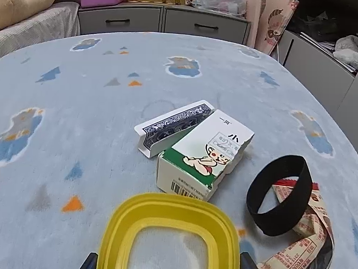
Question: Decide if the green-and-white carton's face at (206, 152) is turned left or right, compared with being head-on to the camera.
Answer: right

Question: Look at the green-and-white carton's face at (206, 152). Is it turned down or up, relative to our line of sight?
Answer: up

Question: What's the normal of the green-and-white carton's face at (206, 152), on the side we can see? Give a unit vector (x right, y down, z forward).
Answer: x=0.21, y=-0.75, z=-0.63

